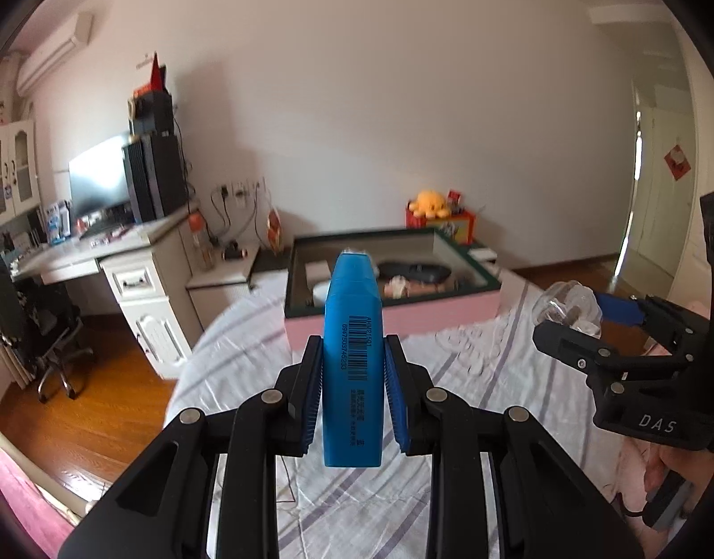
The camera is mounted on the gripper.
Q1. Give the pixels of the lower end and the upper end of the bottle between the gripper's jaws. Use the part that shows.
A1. [353, 467] and [352, 251]

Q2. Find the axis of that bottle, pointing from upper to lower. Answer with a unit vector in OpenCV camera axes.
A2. x=0.01, y=0.90, z=-0.44

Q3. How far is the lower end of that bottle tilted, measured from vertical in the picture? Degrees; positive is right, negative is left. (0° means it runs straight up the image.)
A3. 0

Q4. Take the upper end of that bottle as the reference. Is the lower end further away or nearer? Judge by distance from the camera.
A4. nearer

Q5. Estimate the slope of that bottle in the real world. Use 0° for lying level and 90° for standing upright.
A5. 35°

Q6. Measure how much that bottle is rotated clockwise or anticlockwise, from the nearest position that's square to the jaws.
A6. 0°

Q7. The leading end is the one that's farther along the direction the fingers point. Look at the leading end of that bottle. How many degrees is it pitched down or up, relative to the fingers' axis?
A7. 47° up

